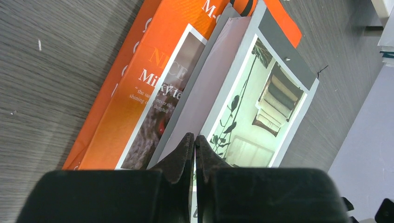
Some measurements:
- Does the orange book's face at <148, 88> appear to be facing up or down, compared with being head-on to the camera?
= Down.
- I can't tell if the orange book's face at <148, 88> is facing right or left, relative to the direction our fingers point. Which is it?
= Right.
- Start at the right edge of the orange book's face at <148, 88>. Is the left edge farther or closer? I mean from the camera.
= Closer.
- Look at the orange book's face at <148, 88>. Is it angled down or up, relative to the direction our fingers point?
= Up.
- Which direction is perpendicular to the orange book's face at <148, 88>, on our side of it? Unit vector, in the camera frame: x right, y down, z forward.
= x=0.62, y=0.33, z=-0.71
